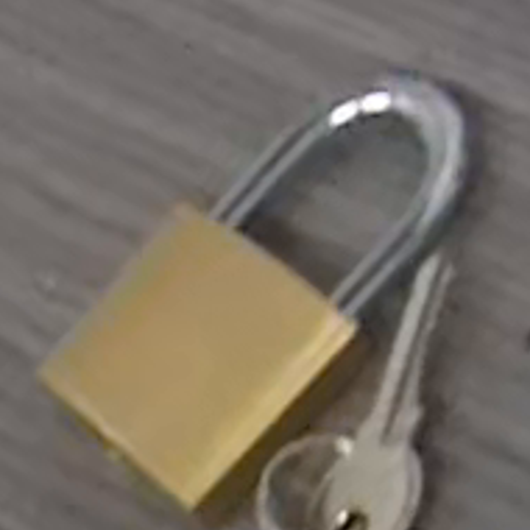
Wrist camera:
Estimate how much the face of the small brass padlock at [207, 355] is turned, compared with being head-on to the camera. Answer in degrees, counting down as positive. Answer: -34
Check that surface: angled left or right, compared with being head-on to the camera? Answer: Left.
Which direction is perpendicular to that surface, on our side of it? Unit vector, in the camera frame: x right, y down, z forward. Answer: (-0.31, -0.55, -0.77)
